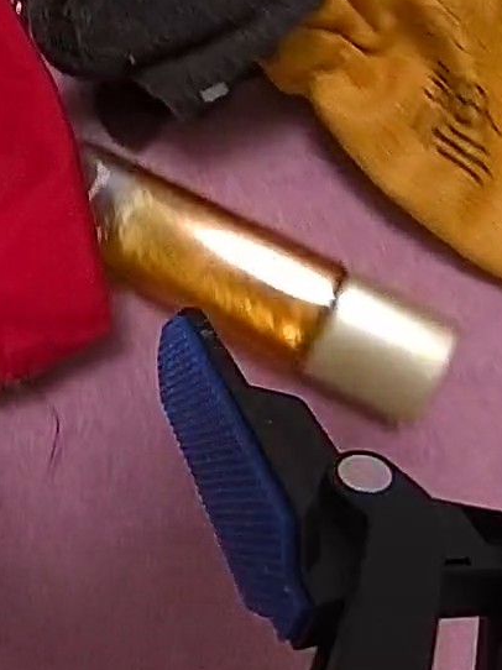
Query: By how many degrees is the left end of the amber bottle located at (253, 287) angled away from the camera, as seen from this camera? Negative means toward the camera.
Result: 0
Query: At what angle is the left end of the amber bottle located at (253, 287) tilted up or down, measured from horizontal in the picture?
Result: 30° up
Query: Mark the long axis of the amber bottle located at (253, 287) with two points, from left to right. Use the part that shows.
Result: (67, 182) and (436, 391)
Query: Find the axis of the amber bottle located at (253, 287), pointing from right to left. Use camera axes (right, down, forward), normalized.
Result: (-0.86, -0.50, -0.03)
